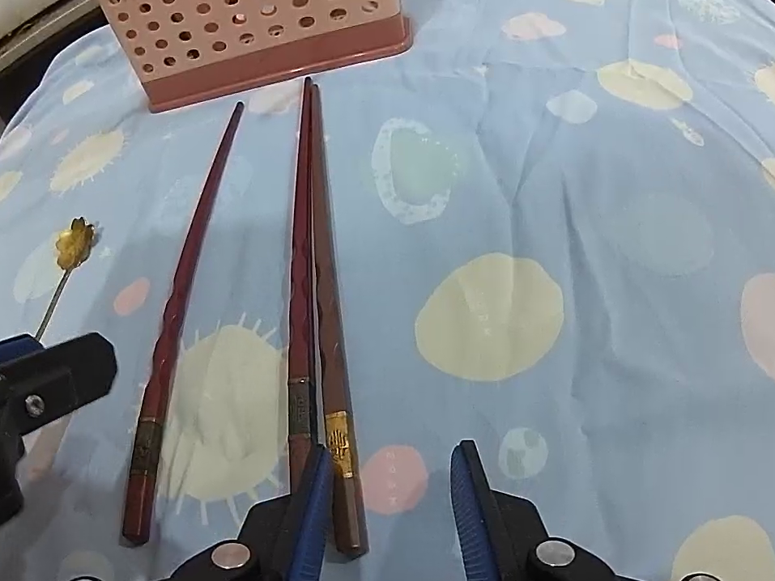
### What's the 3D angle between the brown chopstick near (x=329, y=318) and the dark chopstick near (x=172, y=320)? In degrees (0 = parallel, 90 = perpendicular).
5 degrees

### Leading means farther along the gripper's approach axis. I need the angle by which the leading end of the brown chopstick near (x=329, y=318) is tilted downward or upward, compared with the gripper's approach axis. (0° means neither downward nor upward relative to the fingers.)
40 degrees up

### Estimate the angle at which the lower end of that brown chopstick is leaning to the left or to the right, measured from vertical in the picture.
5 degrees right

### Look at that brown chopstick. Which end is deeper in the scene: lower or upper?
upper

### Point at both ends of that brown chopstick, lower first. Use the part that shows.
(x=354, y=556) and (x=314, y=80)

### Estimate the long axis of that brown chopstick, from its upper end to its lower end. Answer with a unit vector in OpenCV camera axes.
[0.14, 0.75, -0.64]

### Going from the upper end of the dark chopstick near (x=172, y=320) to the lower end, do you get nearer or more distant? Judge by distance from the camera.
nearer

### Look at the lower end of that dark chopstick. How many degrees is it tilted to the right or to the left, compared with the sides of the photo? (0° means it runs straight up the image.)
14 degrees left

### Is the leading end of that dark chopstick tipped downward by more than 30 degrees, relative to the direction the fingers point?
no

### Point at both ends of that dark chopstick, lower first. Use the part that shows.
(x=134, y=544) and (x=241, y=102)

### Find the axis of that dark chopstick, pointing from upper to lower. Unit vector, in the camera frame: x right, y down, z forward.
[0.06, 0.75, -0.66]

